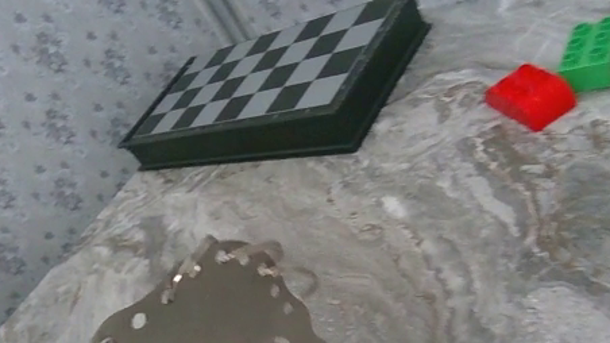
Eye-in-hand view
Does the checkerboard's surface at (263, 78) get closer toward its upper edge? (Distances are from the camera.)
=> no
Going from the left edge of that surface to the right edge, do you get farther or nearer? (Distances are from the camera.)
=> nearer
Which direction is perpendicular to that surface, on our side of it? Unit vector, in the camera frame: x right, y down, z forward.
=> [-0.48, -0.72, -0.50]
